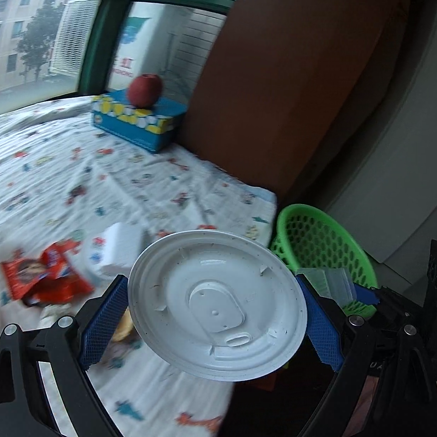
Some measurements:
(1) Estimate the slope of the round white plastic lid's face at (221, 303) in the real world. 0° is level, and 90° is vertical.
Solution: 41°
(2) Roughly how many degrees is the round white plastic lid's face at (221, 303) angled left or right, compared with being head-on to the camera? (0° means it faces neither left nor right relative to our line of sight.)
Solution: left by 3°
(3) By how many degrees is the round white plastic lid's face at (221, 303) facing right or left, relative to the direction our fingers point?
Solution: left by 8°
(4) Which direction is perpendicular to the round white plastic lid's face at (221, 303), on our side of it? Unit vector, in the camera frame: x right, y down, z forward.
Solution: (-0.07, -0.23, -0.97)
